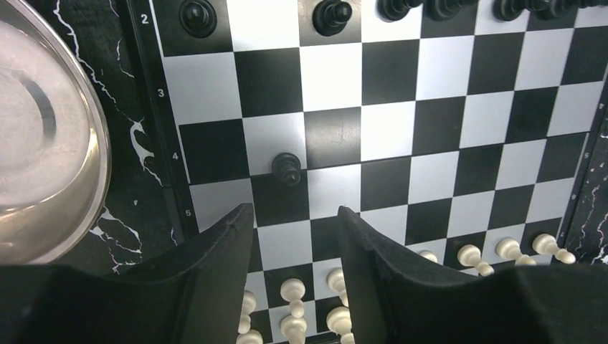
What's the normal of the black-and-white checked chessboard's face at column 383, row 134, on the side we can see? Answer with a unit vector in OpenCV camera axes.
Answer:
[0.20, 0.36, -0.91]
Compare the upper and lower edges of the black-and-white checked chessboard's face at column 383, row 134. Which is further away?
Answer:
Lower
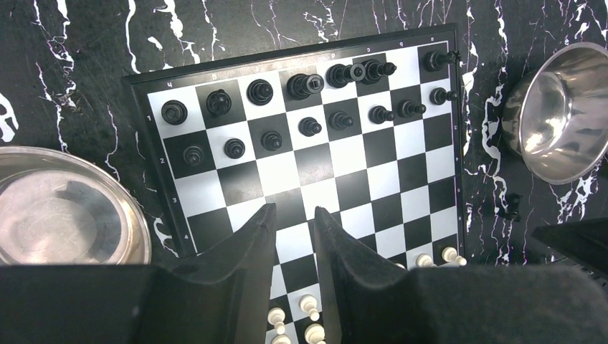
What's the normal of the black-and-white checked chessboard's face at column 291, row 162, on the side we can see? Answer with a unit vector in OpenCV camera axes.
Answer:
[0.30, 0.20, -0.93]
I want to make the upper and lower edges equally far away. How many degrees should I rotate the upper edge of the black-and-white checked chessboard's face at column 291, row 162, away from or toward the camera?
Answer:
Turn it away from the camera by 10 deg
